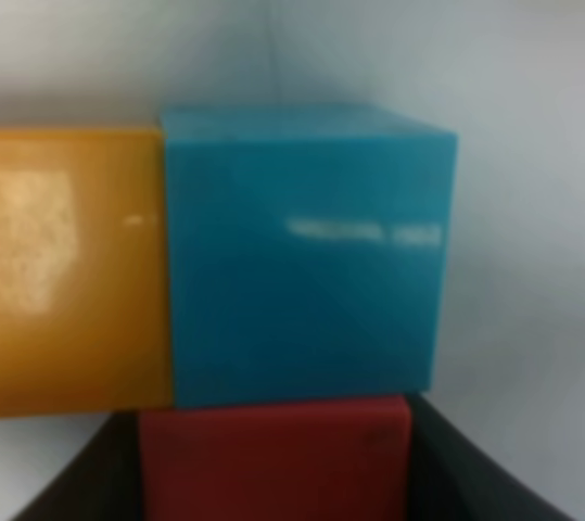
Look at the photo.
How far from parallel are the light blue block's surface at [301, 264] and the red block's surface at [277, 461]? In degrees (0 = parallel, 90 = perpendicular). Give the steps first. Normal (right, down, forward): x=0.20, y=0.29, z=-0.93
Other normal: x=0.16, y=0.32, z=-0.93
Result: 3 deg
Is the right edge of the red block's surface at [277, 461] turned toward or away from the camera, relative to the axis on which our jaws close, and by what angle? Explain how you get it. Normal (right, down, forward): x=0.16, y=0.32, z=-0.93
Line between the fingertips: x=0.99, y=0.01, z=0.11
Result: away by 3 deg
